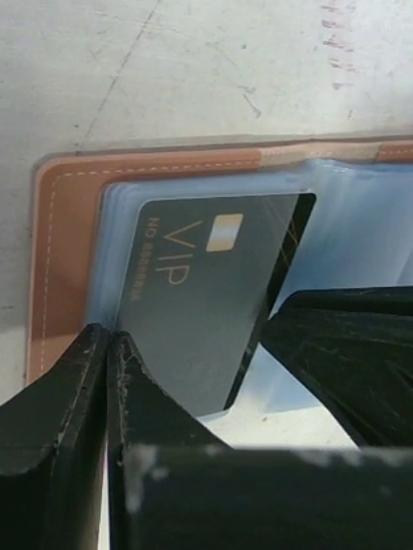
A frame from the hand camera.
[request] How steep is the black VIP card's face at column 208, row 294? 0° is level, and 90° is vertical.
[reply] 3 degrees
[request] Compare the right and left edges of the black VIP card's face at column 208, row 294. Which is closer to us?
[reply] Left
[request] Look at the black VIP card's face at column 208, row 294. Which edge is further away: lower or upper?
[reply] Lower
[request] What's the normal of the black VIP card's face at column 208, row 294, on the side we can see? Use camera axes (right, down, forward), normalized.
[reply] x=0.47, y=0.56, z=-0.68
